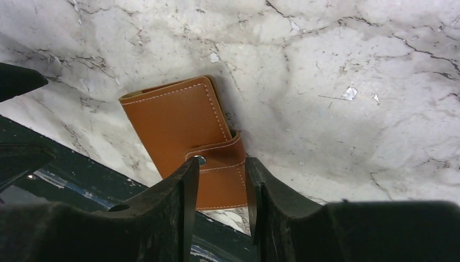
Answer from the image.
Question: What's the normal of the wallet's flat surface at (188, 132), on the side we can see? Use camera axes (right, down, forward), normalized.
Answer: [-0.26, 0.48, -0.84]

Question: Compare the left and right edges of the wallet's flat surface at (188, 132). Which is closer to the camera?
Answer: The right edge.

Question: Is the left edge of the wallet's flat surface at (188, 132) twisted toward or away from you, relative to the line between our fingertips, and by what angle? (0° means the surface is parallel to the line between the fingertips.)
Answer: 15 degrees away from me.

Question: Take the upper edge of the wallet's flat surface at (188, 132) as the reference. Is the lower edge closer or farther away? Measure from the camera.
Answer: Farther away.

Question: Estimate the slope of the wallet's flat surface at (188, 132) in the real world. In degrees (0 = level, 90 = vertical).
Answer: 3 degrees.

